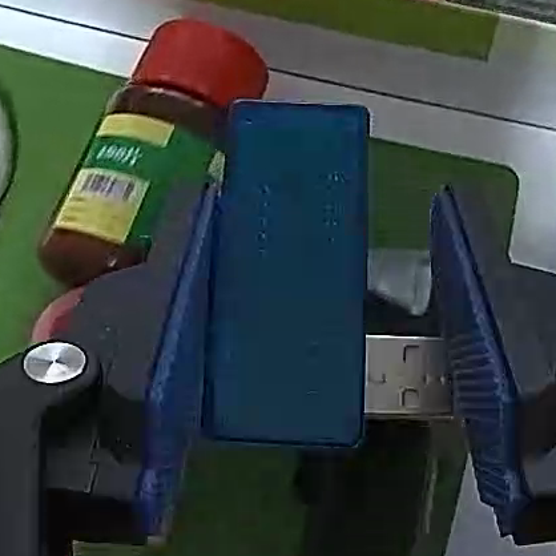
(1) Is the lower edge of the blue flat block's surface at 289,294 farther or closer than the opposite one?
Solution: closer
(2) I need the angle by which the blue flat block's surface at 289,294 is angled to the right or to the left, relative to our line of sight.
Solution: 5° left
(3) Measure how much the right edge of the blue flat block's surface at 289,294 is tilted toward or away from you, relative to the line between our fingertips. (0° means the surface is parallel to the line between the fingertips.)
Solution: 3° toward
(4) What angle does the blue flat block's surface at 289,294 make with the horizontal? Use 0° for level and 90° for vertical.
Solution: 7°
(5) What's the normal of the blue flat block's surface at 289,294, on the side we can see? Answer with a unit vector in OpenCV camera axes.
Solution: x=-0.10, y=-0.28, z=-0.96
